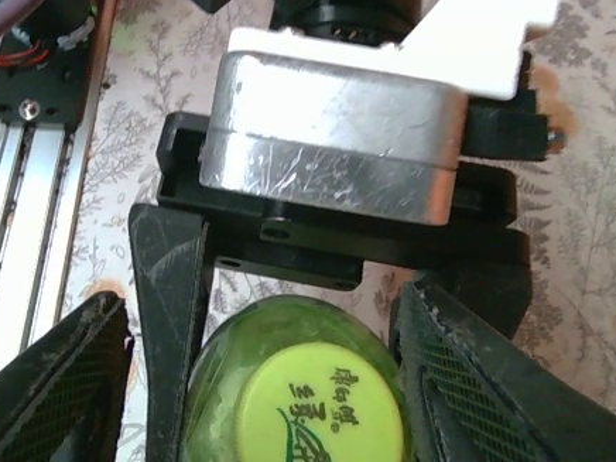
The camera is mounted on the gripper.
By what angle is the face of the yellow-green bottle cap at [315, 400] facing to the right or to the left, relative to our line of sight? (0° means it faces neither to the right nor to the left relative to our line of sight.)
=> right by 8 degrees
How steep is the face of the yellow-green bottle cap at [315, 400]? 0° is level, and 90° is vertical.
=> 8 degrees
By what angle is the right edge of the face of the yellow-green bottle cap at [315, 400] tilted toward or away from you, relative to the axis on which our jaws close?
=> away by 3 degrees
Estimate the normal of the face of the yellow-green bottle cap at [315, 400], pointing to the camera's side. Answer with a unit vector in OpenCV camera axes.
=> x=0.13, y=-0.21, z=-0.97
